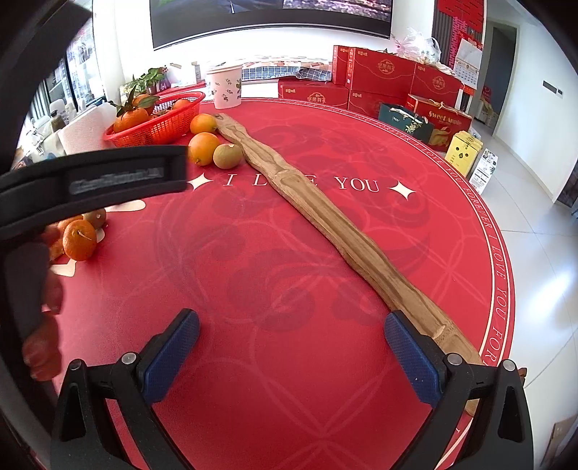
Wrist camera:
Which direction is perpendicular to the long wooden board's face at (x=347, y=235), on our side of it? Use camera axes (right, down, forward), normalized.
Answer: (-0.04, -0.64, -0.77)
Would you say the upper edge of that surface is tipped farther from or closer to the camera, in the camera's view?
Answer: farther
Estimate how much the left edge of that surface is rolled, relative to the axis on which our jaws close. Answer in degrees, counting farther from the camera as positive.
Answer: 2
